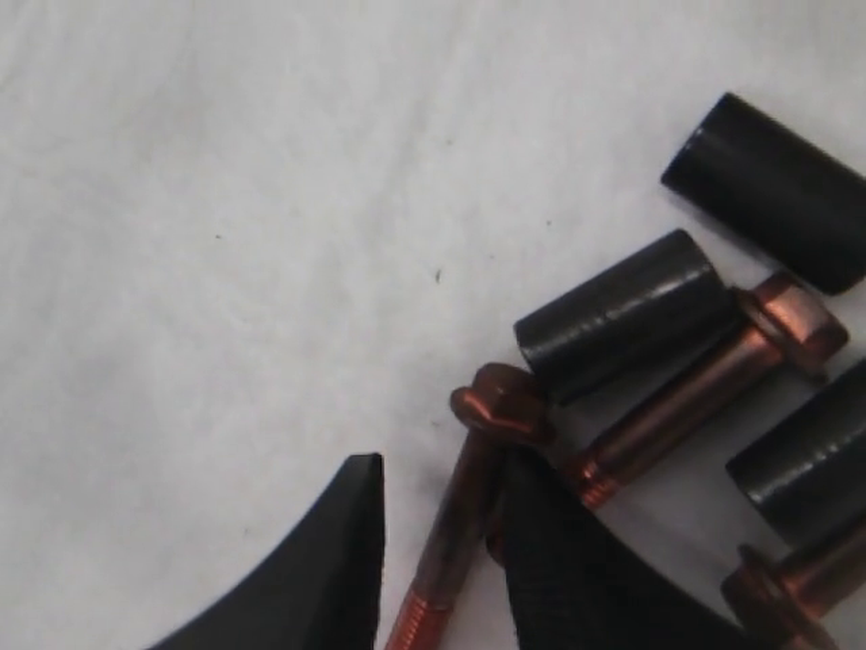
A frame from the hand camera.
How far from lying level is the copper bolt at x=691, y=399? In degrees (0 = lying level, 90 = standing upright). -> 2°.
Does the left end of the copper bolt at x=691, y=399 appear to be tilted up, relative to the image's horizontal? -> No.
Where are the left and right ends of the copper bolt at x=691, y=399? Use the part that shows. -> x=574, y=490 and x=819, y=301
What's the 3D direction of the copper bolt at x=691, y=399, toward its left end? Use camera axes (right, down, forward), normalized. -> [-0.70, 0.65, 0.29]
